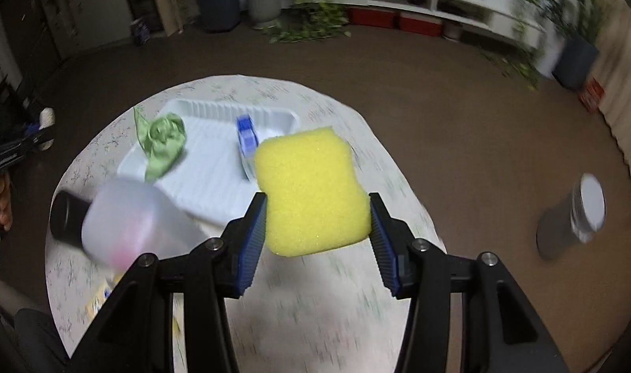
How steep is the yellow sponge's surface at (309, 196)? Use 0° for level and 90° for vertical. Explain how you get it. Normal (right, down, forward): (-0.09, -0.35, -0.93)
Up: (-0.03, -0.51, -0.86)
Result: 11 degrees
